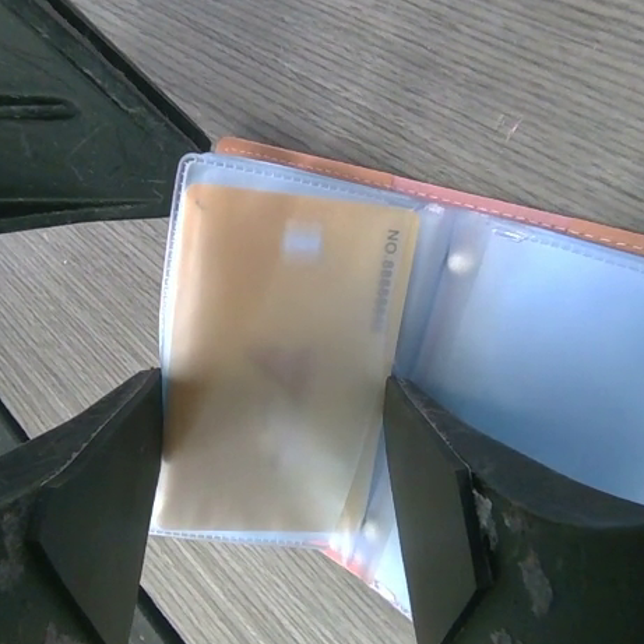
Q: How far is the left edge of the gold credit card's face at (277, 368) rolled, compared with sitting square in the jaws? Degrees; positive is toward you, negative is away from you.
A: 9
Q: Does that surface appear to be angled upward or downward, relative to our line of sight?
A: downward
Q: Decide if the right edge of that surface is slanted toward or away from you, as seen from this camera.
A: away from me
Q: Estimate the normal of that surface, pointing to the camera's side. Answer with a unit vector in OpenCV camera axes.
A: x=0.22, y=0.27, z=-0.94
